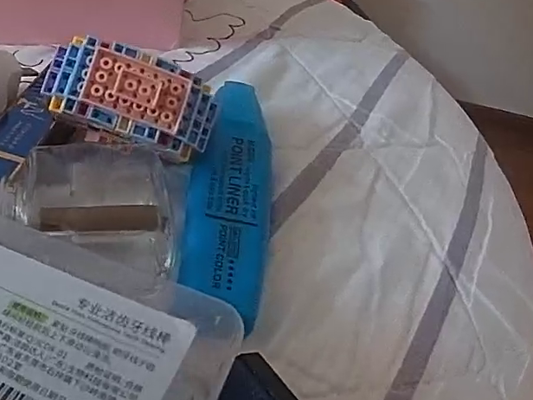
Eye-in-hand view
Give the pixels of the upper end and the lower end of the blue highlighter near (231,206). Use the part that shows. (241,82) and (213,329)
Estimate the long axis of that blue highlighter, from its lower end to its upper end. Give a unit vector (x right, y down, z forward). [0.04, -0.70, 0.72]
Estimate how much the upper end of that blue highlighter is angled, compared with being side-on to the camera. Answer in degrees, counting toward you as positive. -48
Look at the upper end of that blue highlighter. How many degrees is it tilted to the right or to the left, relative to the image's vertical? right by 6 degrees
